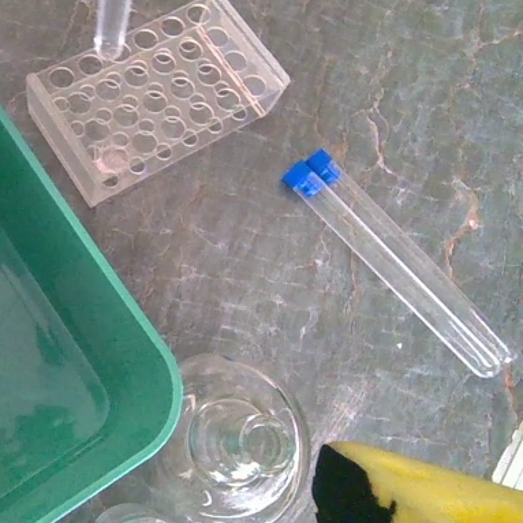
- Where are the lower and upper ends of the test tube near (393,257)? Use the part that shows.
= (504,370) and (299,161)
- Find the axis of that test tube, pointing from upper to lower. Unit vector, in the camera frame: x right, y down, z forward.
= [0.65, 0.76, -0.03]
